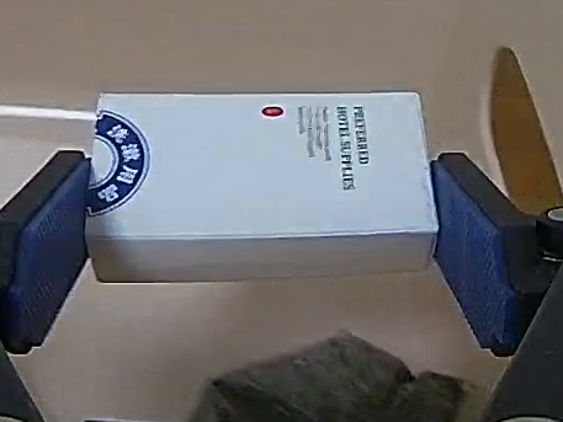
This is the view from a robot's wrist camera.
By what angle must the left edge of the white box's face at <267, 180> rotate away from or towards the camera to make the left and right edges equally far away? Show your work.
Normal (right, down, forward): (0.01, -0.46, -0.89)
Result: 0°
